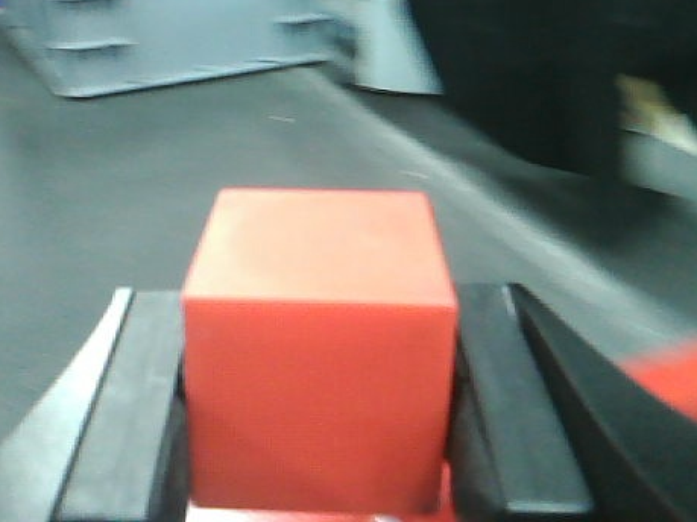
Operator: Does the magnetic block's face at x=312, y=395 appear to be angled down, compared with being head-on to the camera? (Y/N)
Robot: Y
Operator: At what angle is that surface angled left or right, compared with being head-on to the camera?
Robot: right by 1 deg
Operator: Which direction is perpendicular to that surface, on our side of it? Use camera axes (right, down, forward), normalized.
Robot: (0.06, 0.48, -0.87)
